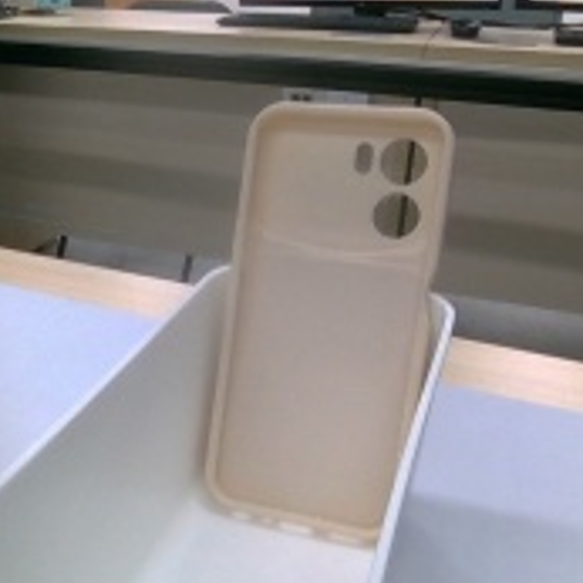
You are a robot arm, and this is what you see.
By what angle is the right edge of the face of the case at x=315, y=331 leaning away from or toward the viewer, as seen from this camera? 8° toward
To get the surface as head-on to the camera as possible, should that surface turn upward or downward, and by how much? turn it 3° up
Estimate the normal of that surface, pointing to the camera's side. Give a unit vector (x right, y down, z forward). x=-0.17, y=0.00, z=-0.99
